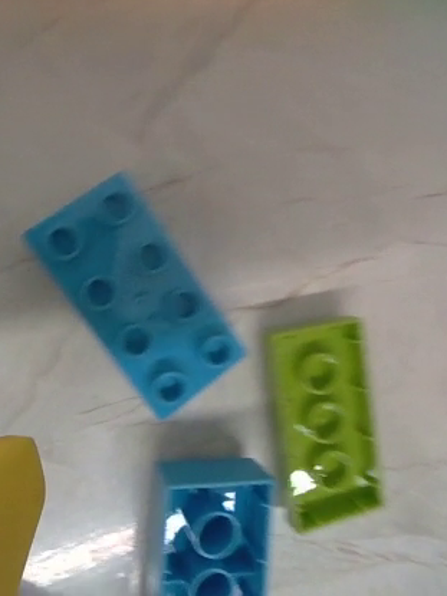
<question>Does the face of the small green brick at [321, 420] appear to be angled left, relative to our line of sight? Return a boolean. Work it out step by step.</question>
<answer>Normal (right, down, forward): x=0.34, y=0.06, z=-0.94
Result: False</answer>
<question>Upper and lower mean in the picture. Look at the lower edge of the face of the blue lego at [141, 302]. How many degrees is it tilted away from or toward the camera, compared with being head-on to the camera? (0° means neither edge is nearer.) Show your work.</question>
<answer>Normal (right, down, forward): x=0.25, y=0.07, z=-0.97
Result: 4° away</answer>
